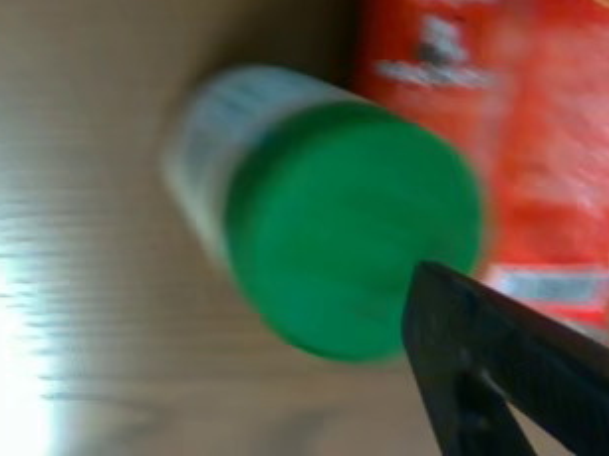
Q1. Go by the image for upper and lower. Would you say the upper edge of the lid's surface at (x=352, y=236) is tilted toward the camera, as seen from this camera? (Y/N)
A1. Y

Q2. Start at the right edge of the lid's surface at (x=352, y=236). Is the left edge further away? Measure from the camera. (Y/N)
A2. N

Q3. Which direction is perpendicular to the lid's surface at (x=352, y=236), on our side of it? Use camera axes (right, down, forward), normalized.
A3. (0.37, 0.27, -0.89)

